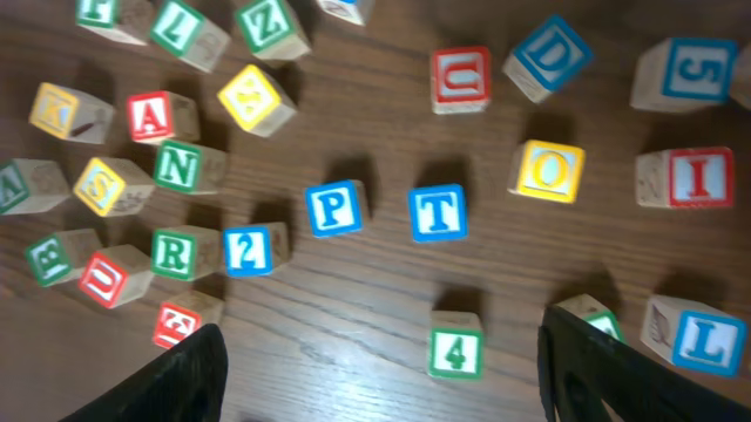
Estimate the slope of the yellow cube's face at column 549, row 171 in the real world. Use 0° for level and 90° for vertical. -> 1 degree
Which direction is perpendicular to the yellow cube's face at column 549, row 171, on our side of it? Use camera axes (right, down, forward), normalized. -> x=-0.16, y=0.07, z=-0.98
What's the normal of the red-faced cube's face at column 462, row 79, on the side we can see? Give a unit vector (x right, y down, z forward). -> x=-0.17, y=0.06, z=-0.98
